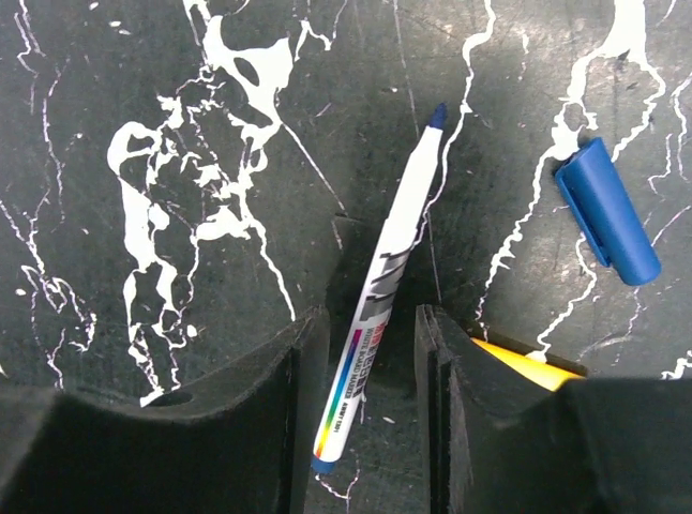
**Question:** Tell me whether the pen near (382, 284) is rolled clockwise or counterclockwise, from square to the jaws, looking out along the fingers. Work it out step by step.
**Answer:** Ends: upper (440, 103); lower (320, 473)
Axis, lower to upper (right, down, forward): x=0.26, y=-0.90, z=-0.36
Fingers: x=0.05, y=-0.76, z=0.64
Result: Clockwise

